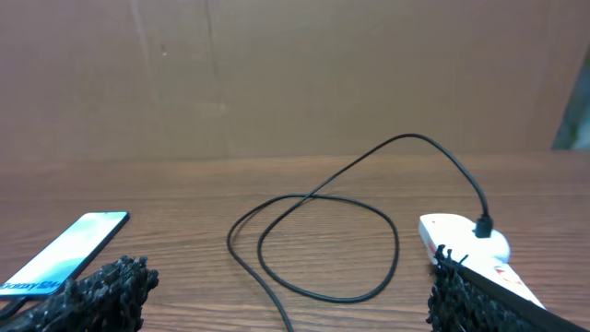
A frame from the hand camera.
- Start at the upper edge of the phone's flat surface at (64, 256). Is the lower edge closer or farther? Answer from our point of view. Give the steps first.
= Normal (right, down, forward): x=-0.07, y=-0.90, z=-0.43
Result: closer
